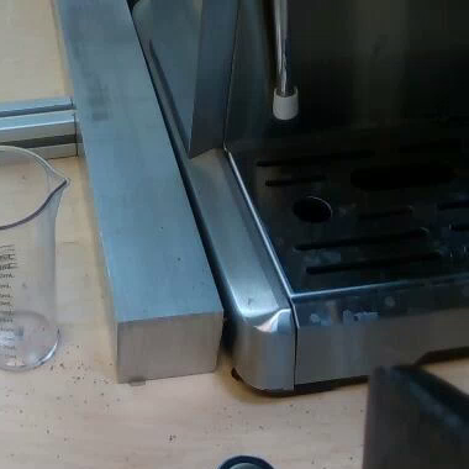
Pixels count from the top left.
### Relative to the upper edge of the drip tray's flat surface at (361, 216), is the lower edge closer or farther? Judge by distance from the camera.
Closer.

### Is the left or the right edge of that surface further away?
Right.

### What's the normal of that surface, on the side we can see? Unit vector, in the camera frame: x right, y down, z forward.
[0.12, -0.69, -0.71]

